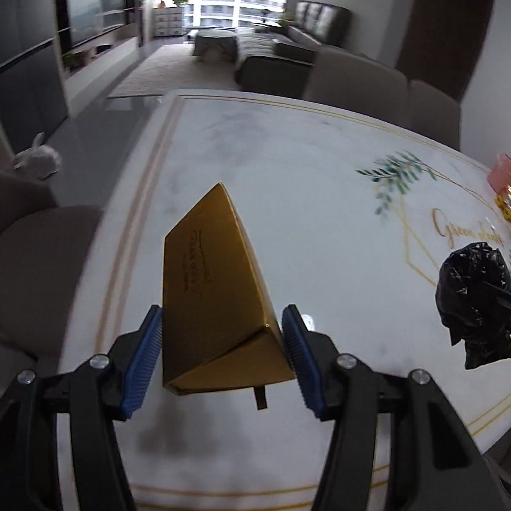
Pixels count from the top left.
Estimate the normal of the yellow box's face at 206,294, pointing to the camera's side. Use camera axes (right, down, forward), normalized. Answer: (-0.54, -0.53, -0.66)
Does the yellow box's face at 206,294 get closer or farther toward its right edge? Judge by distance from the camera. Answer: closer
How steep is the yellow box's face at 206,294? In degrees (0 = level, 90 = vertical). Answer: 43°
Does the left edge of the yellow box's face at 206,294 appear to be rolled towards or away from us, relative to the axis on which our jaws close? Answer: away
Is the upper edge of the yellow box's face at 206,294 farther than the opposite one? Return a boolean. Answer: true
